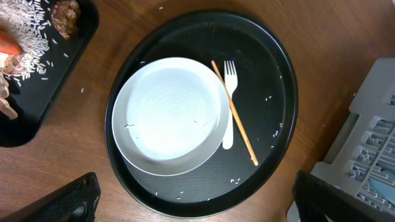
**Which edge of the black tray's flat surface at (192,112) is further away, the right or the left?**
right

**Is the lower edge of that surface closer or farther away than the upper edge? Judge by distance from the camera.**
farther away

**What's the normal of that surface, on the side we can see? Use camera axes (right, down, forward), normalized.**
[0.40, 0.23, -0.89]

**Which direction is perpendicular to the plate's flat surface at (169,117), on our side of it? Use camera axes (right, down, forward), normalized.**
[0.39, 0.23, -0.89]

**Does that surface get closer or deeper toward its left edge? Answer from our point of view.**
closer

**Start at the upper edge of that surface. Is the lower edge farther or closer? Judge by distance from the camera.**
farther

